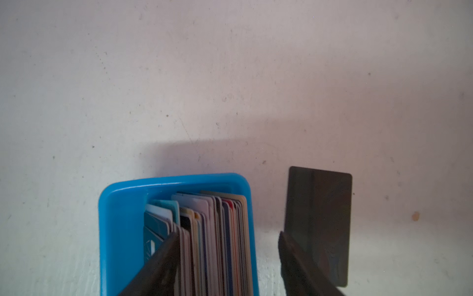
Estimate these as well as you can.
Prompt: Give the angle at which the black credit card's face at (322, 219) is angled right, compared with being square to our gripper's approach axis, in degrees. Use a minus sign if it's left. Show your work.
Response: Normal (right, down, forward): [0.03, -0.10, -0.99]
Fingers: [-0.06, -0.46, 0.89]
Result: -2

